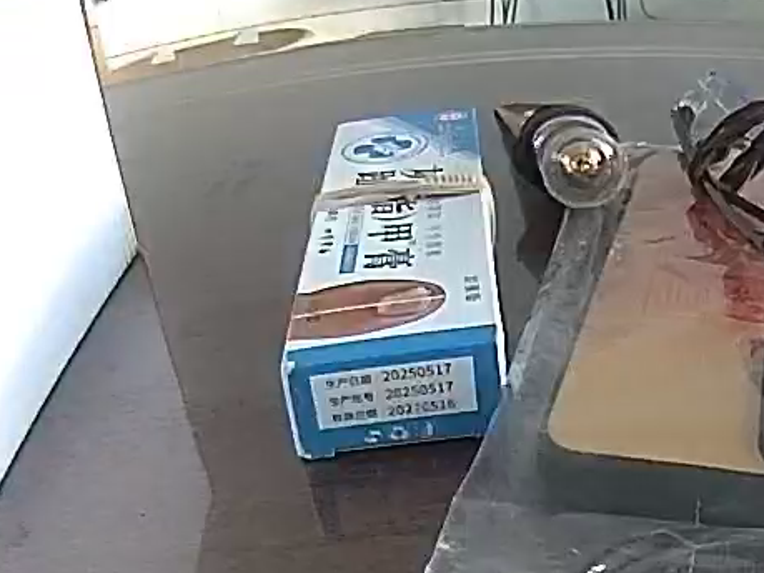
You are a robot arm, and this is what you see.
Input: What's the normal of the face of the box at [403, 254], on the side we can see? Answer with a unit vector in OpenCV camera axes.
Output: x=-0.14, y=-0.88, z=-0.45
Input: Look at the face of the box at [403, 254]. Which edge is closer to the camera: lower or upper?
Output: lower
